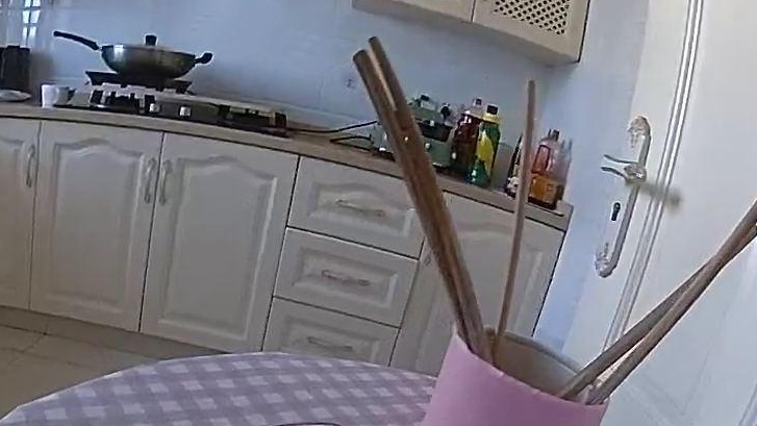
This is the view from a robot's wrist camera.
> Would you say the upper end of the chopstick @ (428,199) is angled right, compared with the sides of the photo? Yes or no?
No
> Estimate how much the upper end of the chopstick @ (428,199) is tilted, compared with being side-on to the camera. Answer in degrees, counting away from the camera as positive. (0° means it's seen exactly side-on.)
-10
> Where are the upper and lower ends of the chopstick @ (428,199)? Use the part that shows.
(363,41) and (480,363)
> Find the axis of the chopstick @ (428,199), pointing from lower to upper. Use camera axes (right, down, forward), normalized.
(-0.33, -0.93, -0.15)
